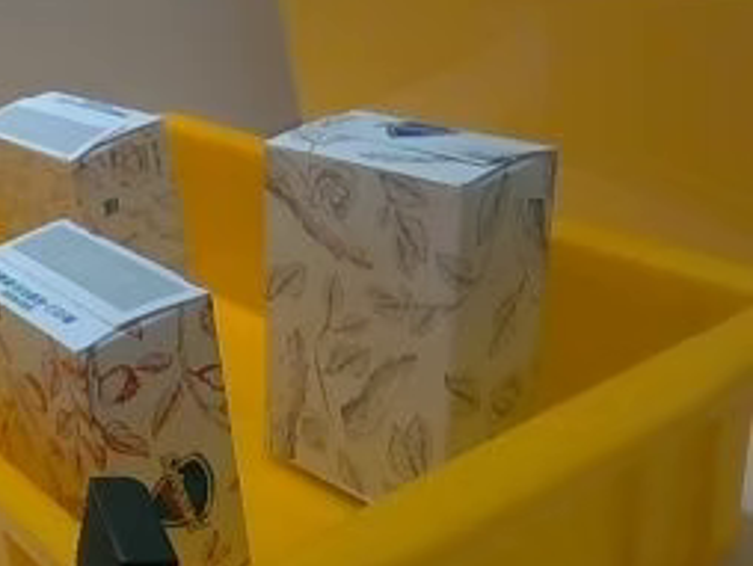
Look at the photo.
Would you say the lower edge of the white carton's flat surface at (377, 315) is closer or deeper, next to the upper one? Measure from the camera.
deeper
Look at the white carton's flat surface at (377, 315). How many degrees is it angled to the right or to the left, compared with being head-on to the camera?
43 deg to the left
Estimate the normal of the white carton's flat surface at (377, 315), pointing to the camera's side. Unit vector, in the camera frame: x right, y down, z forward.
[-0.65, 0.30, -0.70]
